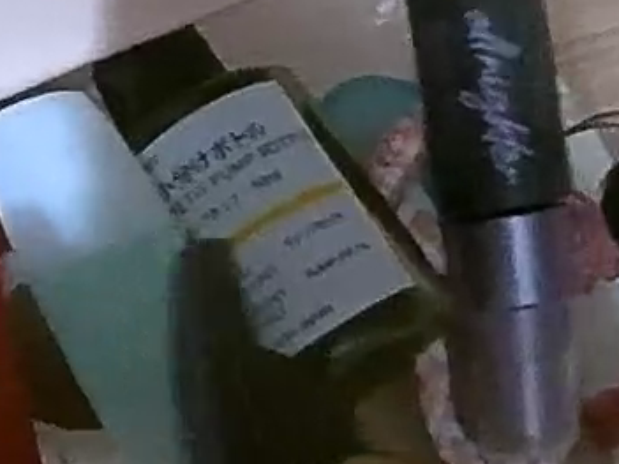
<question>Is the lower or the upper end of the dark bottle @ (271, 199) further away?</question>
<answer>Upper</answer>
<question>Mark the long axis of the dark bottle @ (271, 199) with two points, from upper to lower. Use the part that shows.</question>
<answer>(132, 35) and (409, 362)</answer>
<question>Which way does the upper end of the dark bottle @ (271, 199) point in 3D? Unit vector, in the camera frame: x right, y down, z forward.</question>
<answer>x=-0.63, y=-0.73, z=0.27</answer>
